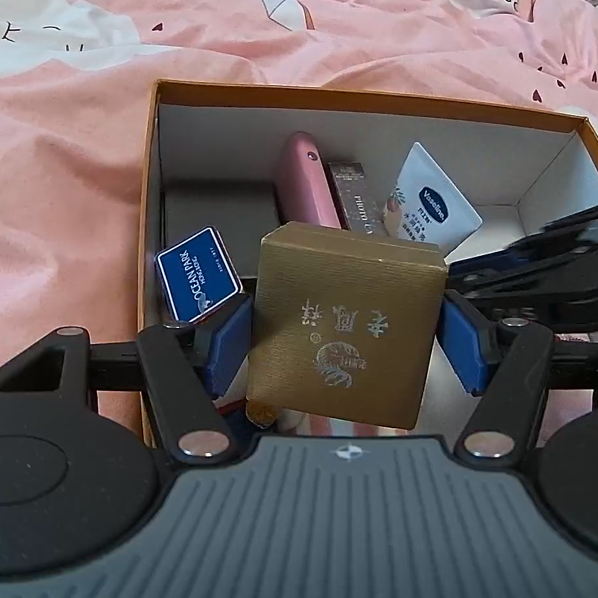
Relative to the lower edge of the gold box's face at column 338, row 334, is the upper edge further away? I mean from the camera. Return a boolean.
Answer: false
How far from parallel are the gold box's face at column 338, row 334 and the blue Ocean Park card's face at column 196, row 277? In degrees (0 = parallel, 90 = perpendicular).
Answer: 38 degrees
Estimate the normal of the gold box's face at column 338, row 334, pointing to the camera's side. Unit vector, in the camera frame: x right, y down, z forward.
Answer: (-0.21, 0.23, -0.95)
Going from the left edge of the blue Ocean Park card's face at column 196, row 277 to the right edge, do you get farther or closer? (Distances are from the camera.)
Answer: closer
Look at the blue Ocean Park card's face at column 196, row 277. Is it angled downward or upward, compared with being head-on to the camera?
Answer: up
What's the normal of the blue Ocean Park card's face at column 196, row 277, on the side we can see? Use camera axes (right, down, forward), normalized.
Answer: (-0.22, -0.42, -0.88)
